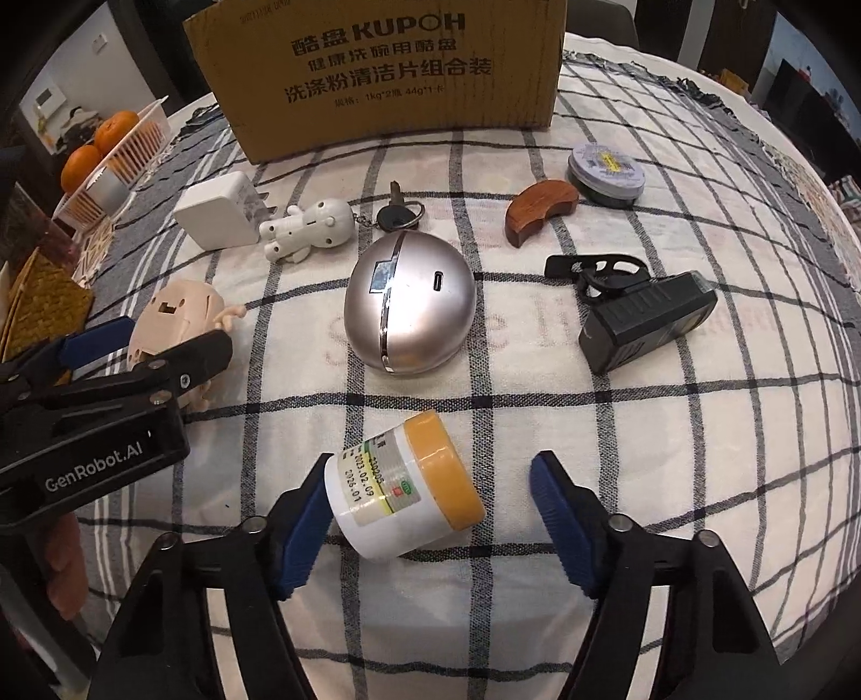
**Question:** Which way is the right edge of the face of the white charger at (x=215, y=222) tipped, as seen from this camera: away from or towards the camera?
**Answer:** Towards.

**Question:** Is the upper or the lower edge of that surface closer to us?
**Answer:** Upper.

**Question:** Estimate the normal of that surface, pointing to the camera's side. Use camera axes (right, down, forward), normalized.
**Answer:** x=-0.09, y=0.92, z=-0.39

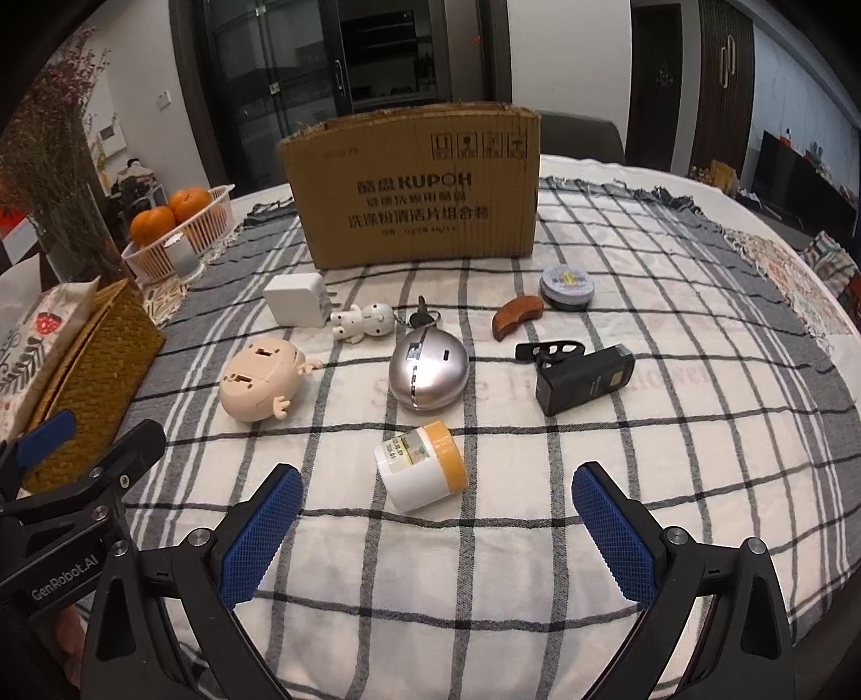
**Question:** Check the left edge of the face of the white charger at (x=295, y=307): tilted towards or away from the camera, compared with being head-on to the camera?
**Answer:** Away.

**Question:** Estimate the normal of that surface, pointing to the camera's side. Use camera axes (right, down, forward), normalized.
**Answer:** x=-0.16, y=0.72, z=-0.68

